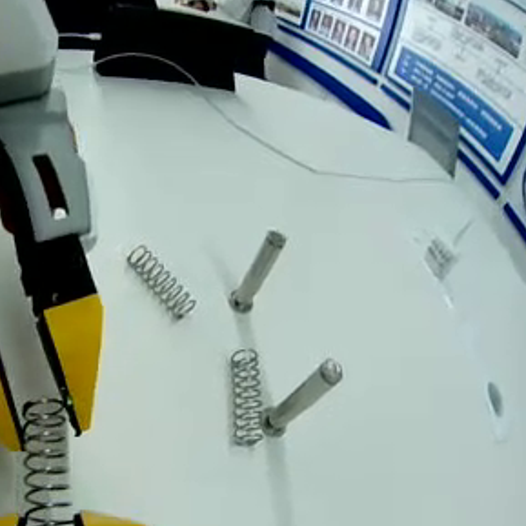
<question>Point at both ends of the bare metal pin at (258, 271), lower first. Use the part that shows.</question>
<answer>(235, 310) and (280, 232)</answer>
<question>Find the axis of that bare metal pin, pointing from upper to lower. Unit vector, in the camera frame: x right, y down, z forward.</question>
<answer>(-0.42, 0.69, 0.59)</answer>
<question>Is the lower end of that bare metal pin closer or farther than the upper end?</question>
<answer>farther</answer>
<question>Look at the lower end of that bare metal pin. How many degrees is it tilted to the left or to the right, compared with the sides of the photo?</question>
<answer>left by 30 degrees</answer>
